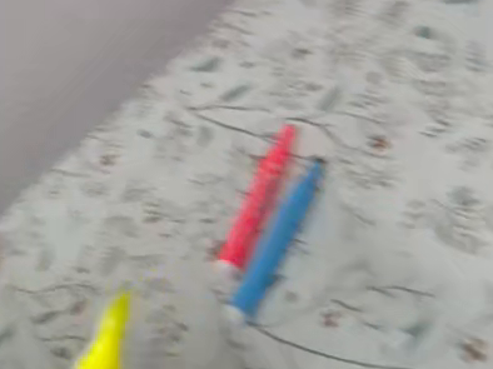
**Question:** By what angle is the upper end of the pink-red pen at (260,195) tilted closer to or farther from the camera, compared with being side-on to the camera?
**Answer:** Farther from the camera by 33°

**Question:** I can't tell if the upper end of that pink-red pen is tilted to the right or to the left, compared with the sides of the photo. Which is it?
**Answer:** To the right

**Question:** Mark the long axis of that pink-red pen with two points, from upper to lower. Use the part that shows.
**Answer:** (292,125) and (228,266)

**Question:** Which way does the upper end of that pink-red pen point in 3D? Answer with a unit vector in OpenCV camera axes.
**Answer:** [0.38, -0.75, 0.54]

